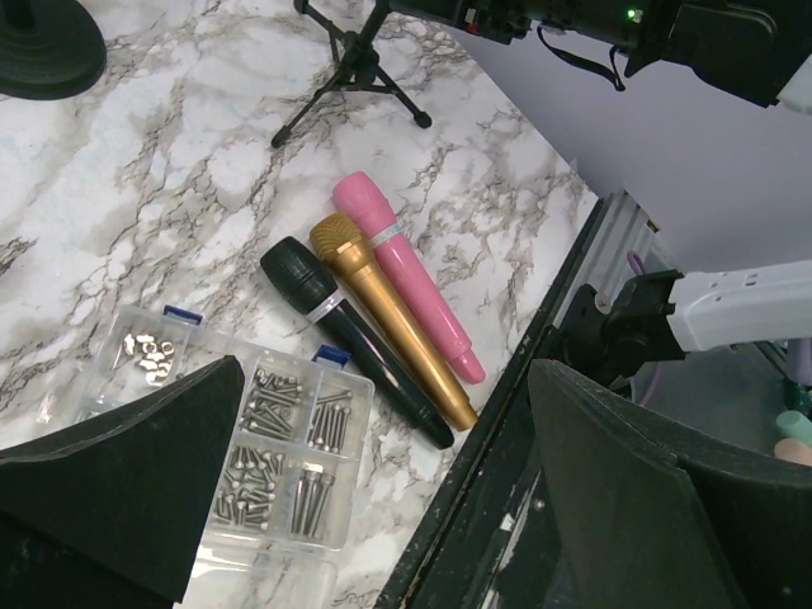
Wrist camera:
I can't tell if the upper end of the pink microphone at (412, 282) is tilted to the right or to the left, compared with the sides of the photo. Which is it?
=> Left
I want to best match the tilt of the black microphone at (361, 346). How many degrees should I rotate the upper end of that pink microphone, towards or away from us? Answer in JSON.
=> {"turn": "towards", "degrees": 6}
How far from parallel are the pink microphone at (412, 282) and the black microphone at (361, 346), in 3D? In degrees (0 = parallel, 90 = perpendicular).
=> 9°
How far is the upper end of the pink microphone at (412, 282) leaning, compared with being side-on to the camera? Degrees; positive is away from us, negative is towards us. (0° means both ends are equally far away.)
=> -5
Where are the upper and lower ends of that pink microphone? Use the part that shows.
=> (345, 178) and (477, 383)
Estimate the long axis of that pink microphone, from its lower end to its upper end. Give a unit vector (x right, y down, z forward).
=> x=-0.54, y=-0.83, z=-0.11
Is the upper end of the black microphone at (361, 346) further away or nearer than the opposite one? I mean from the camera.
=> Nearer
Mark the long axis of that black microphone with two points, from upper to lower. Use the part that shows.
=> (272, 247) and (451, 444)
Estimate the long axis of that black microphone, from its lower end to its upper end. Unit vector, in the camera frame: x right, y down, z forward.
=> x=-0.64, y=-0.74, z=-0.20
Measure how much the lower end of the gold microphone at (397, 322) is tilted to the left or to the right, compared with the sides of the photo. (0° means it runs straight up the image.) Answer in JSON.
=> {"direction": "right", "degrees": 36}
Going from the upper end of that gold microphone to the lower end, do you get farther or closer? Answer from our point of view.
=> Farther
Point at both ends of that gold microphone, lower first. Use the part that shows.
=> (472, 425) and (323, 220)
